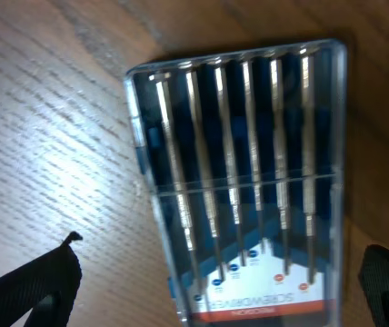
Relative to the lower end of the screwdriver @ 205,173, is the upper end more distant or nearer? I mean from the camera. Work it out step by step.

Ends: upper 189,69; lower 222,280
Axis, lower to upper (right, down, forward): x=-0.16, y=-0.91, z=-0.38
Result: nearer

